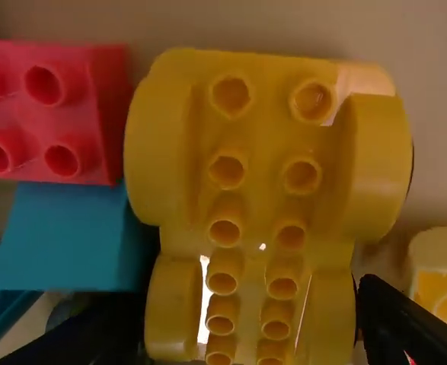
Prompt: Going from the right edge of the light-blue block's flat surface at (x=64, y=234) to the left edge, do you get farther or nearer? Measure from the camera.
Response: farther

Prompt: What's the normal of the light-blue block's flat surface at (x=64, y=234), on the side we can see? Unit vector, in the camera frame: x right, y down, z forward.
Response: (-0.08, -0.17, -0.98)

